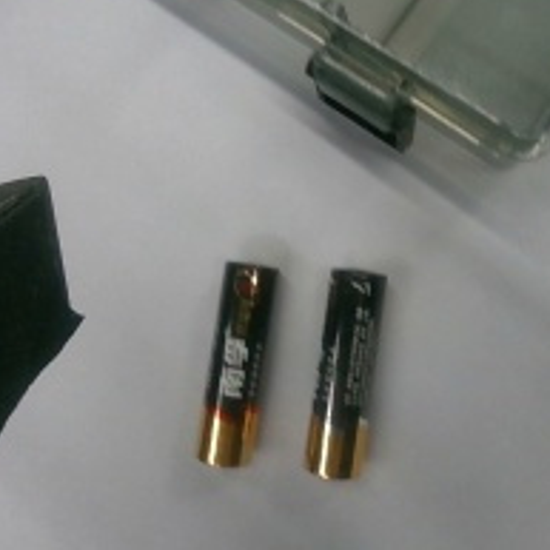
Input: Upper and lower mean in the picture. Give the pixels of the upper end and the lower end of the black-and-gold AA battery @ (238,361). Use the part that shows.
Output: (251,264) and (224,466)
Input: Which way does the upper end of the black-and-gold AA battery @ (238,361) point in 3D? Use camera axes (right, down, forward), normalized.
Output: [0.13, -0.99, -0.04]
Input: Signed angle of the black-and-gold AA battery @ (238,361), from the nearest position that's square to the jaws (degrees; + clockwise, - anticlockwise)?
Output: 7
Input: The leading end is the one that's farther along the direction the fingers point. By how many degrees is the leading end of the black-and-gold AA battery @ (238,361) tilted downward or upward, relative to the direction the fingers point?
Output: upward by 69°
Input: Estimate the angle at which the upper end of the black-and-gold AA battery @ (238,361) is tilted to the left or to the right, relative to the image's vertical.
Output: to the right by 8°
